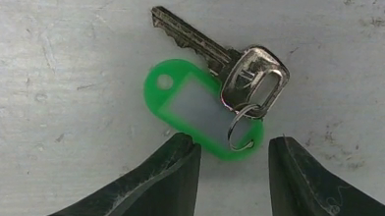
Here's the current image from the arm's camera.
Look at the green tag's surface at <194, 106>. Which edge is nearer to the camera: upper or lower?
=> upper
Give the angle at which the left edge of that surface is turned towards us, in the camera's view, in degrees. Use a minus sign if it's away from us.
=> 5
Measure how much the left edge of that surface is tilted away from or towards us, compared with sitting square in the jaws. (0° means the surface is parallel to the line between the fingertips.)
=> 10° towards
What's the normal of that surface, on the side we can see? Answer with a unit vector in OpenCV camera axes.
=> [0.07, 0.40, -0.91]
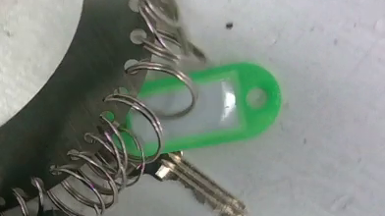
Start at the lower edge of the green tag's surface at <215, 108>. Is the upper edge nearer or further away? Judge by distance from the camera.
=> nearer
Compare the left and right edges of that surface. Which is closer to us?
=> left
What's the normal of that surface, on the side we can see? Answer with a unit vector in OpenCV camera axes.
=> [0.09, 0.22, -0.97]
